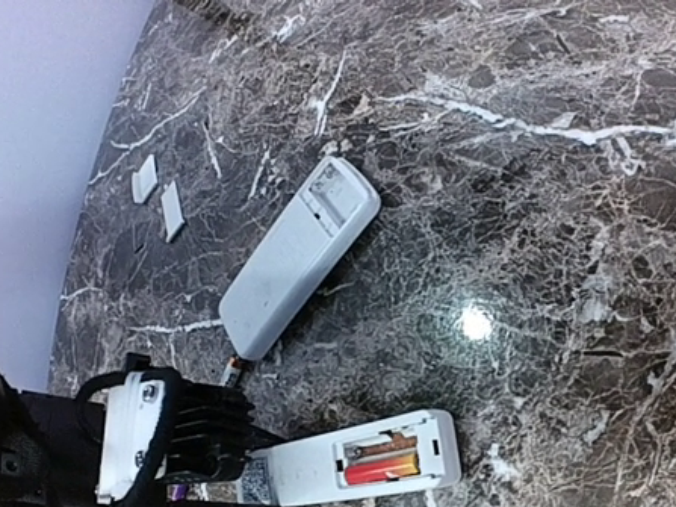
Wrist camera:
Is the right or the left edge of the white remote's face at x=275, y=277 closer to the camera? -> Right.
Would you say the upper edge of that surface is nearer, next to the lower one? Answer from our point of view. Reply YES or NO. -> NO
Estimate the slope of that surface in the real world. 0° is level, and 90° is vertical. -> 1 degree.
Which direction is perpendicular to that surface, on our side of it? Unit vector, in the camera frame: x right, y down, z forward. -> (-0.65, -0.26, -0.72)
